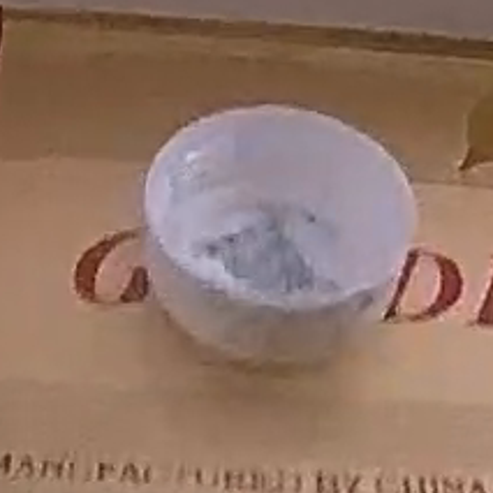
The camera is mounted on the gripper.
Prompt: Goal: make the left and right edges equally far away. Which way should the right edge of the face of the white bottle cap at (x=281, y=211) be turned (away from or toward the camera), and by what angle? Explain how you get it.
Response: Normal (right, down, forward): (0.09, -0.51, -0.85)
Result: Turn it 8 degrees toward the camera

